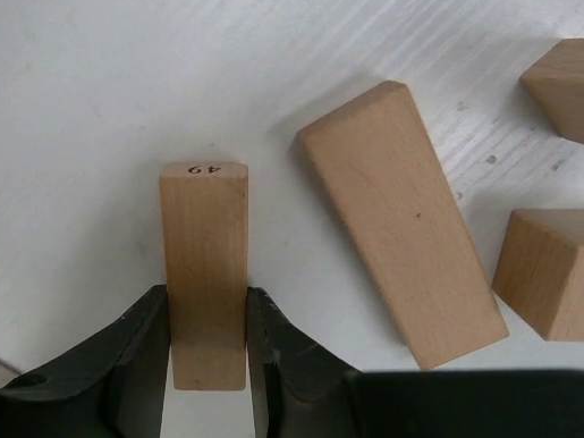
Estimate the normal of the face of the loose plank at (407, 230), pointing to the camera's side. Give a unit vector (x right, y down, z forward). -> x=0.11, y=0.35, z=-0.93
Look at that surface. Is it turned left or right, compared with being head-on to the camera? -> Right
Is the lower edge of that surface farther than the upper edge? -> Yes
